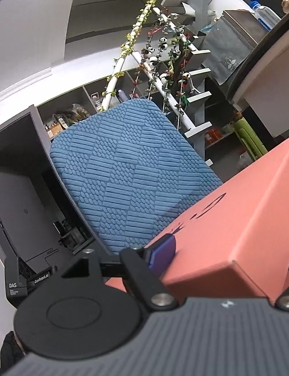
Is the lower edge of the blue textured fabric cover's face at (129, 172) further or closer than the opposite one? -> closer
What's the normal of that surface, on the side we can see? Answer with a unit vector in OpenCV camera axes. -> (0.17, -0.39, -0.90)
